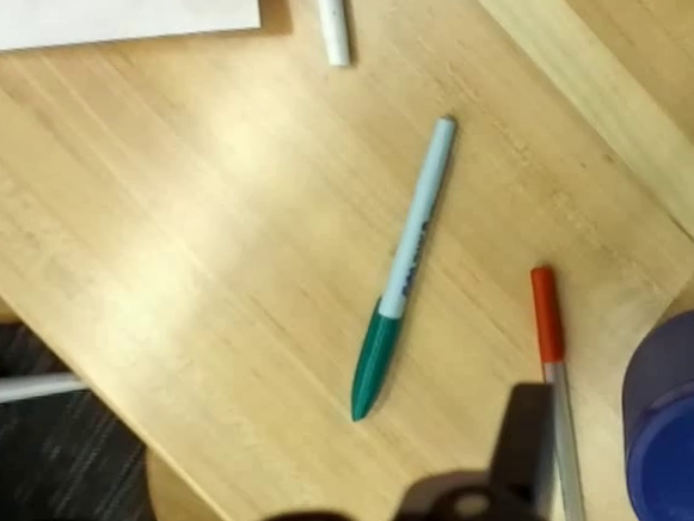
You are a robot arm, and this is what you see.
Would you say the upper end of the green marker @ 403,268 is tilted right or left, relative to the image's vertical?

Right.

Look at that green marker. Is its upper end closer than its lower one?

Yes.

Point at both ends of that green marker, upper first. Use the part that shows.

449,117 and 356,421

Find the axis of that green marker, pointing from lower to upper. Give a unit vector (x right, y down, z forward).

x=0.27, y=-0.94, z=-0.22

